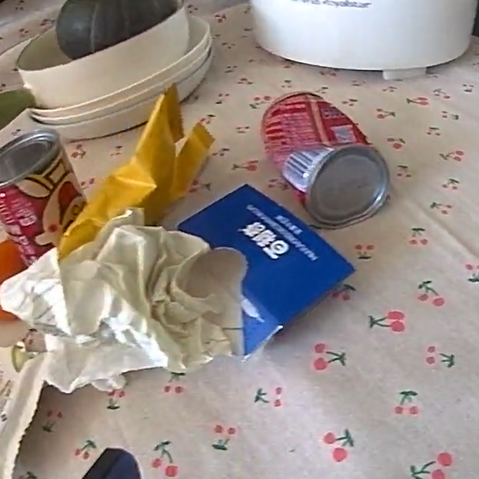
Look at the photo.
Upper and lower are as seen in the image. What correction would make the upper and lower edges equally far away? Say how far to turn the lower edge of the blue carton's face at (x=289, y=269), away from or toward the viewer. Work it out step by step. Normal (right, down, forward): [-0.16, -0.66, -0.73]
Result: turn it away from the viewer by 38°
